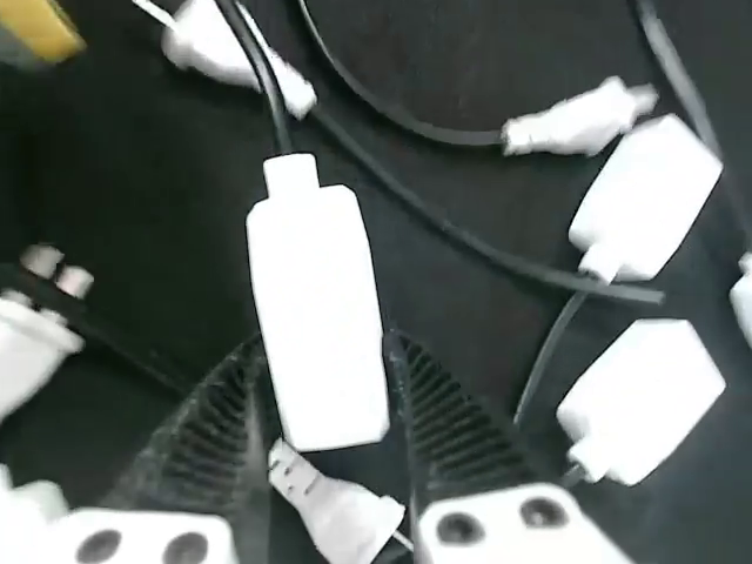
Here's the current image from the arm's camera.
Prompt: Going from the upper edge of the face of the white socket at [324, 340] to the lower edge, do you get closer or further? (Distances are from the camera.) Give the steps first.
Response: Normal (right, down, forward): [0.12, 0.18, -0.98]
Result: further

